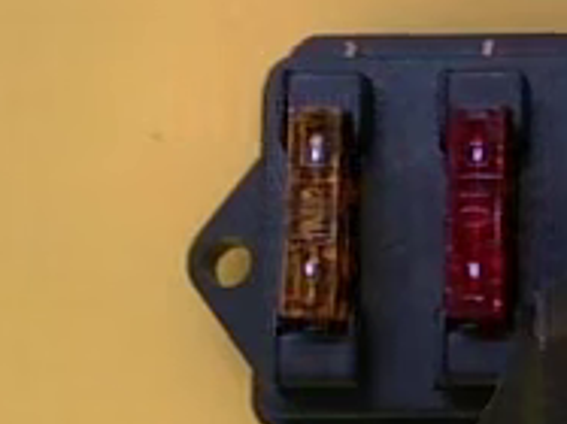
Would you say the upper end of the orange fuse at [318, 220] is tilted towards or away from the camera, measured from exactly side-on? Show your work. Ends: upper [318, 107]; lower [317, 334]
Axis, lower to upper (right, down, forward): (0.01, -0.98, 0.21)
Result: Away.
